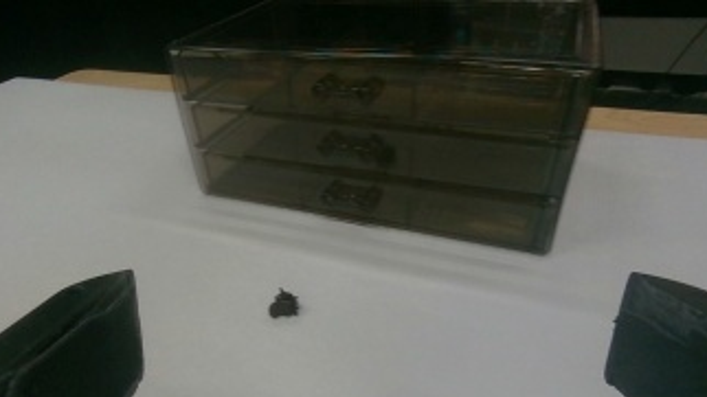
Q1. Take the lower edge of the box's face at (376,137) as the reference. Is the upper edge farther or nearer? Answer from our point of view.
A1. nearer

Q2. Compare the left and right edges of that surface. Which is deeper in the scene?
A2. the left edge

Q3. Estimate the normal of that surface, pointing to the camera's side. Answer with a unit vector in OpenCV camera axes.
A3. (-0.35, 0.48, -0.80)

